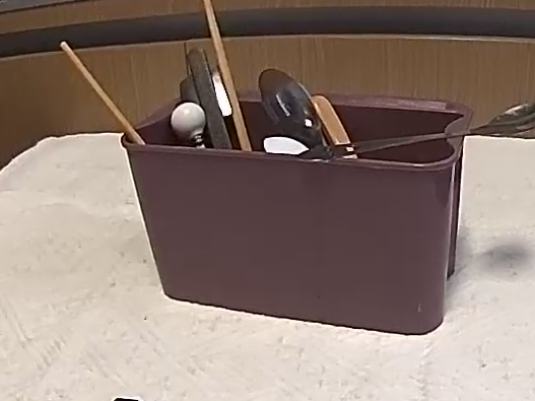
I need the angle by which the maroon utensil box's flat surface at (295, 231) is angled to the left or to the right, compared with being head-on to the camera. 24 deg left
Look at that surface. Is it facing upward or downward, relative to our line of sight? down
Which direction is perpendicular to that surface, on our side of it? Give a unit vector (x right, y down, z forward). x=-0.38, y=0.47, z=-0.79
